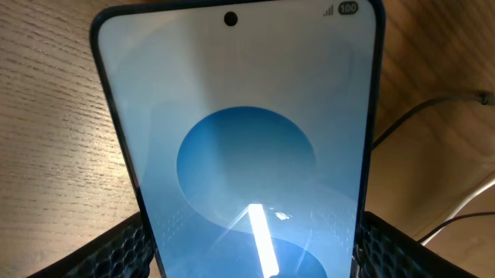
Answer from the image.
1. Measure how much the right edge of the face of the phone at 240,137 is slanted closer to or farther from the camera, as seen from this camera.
4° closer
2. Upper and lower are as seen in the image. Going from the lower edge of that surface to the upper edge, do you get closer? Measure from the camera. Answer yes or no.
yes
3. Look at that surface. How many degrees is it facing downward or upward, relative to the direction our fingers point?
5° up
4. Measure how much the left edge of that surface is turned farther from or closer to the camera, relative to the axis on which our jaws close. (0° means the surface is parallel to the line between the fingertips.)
2° farther
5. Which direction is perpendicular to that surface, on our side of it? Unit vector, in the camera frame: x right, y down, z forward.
[-0.04, 0.36, -0.93]
